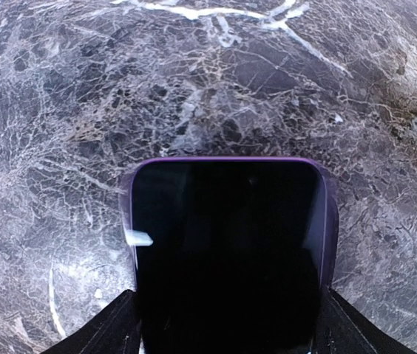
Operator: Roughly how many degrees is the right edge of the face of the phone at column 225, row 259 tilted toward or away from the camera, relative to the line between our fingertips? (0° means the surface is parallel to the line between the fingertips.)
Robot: 0 degrees.
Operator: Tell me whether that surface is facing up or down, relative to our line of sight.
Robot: Down.
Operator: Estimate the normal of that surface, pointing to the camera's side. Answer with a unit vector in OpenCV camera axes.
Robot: [-0.07, 0.07, -0.99]
